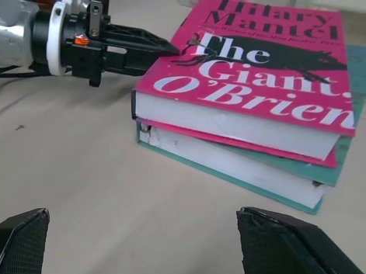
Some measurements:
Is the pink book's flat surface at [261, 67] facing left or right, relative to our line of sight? right
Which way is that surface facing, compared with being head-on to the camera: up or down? up
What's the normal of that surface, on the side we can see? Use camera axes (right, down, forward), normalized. (0.10, -0.77, -0.64)
